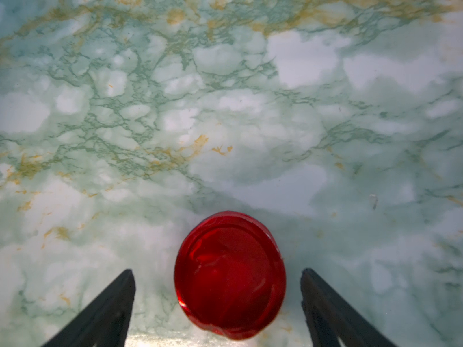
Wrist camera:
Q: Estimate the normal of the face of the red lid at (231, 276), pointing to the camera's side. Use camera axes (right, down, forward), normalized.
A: [-0.02, -0.15, -0.99]
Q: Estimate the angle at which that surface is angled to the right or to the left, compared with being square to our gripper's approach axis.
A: 8° to the left
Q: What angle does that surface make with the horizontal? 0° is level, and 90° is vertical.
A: 1°
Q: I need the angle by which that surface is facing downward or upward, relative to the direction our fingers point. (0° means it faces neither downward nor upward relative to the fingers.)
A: 36° upward
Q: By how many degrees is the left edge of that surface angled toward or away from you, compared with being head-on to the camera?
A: 2° away from me
